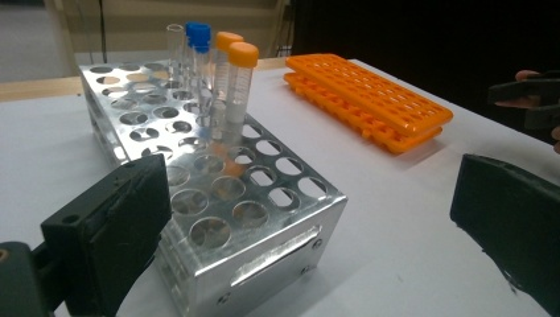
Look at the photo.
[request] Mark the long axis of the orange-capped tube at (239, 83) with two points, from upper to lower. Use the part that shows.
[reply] (245, 42) and (233, 122)
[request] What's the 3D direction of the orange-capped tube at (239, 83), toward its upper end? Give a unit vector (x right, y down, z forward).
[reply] [0.22, -0.73, -0.64]
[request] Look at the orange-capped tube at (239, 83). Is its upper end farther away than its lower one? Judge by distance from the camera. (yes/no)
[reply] No.
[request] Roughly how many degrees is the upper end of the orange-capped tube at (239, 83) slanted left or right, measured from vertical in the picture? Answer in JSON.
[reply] {"direction": "right", "degrees": 9}
